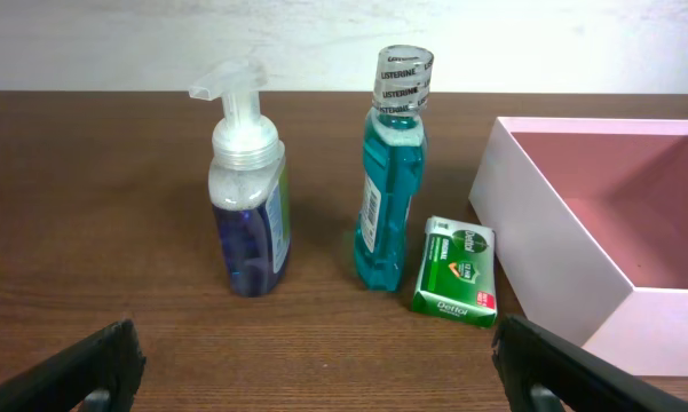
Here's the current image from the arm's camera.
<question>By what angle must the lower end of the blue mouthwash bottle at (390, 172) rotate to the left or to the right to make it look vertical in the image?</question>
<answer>Turn it 6° right</answer>
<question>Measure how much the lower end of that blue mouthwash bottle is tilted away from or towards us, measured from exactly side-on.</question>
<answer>30° away</answer>
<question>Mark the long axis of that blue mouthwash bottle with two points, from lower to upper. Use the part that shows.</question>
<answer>(377, 290) and (405, 46)</answer>
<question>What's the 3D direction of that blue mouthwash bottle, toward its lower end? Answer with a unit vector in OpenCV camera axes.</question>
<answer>(-0.03, 0.84, 0.54)</answer>
